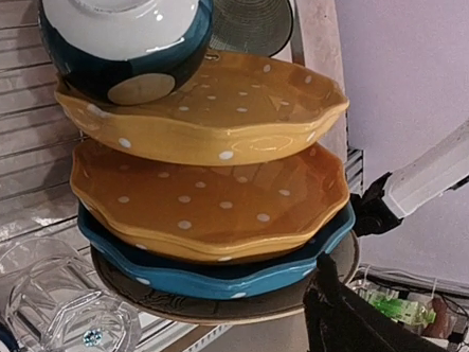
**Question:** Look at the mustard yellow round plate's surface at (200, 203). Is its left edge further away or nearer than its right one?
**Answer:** nearer

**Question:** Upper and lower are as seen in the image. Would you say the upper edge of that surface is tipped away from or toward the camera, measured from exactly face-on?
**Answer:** away from the camera

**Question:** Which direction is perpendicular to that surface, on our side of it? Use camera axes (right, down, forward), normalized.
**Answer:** [0.18, -0.87, -0.45]

